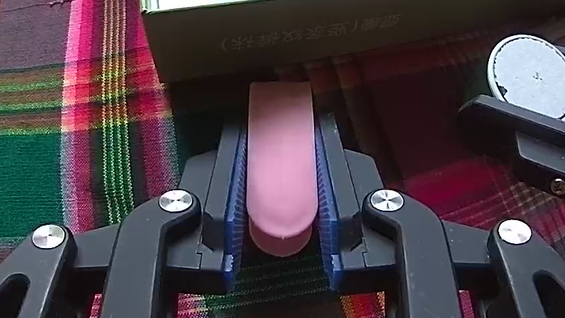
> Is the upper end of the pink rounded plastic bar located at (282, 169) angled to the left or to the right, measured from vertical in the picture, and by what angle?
right by 1 deg
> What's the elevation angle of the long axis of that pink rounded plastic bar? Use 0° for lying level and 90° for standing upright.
6 deg
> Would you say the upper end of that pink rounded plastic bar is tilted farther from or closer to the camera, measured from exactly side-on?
farther
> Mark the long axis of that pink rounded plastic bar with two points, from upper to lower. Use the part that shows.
(284, 81) and (280, 257)
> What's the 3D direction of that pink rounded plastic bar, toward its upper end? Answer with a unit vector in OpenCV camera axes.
[0.02, -0.90, 0.43]
